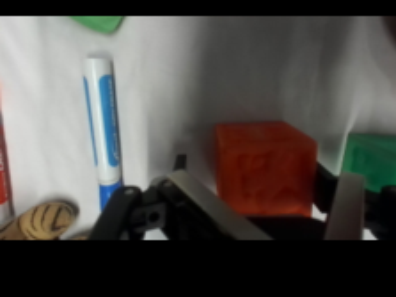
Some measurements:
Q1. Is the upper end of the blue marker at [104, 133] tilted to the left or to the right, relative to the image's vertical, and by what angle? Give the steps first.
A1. Ends: upper [96, 59]; lower [112, 206]
Result: 6° left.

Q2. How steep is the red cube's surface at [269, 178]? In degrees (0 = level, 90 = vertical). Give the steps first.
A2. Normal (right, down, forward): [0.00, 0.29, -0.96]
Up: [-0.02, 0.32, -0.95]
Result: 2°.

